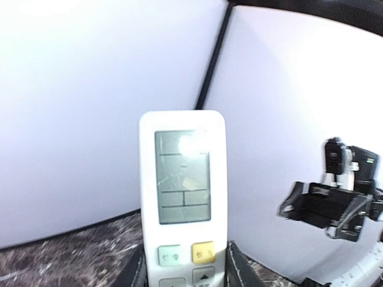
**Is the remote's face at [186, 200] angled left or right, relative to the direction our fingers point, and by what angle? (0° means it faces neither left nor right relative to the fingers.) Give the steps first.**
Normal (right, down, forward): [0.12, -0.05, -0.99]
Fingers: [-0.04, -0.42, 0.91]
Result: 6° right.

